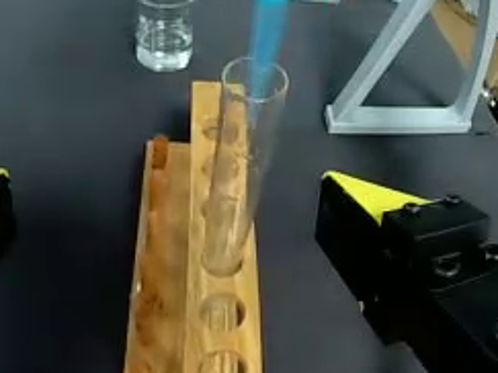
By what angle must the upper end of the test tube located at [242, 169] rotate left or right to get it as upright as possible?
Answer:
0°.
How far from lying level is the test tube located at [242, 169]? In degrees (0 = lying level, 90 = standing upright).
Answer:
89°.
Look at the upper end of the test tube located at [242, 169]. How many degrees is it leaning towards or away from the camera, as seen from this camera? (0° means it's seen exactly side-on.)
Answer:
57° towards.
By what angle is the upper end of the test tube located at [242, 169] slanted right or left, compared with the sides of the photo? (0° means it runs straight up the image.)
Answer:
15° right.
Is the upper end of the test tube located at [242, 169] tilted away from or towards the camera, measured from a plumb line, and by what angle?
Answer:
1° away.
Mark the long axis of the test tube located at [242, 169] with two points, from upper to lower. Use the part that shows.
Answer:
[267, 62] and [212, 274]
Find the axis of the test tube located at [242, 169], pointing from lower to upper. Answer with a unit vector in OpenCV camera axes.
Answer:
x=0.16, y=-0.57, z=-0.81
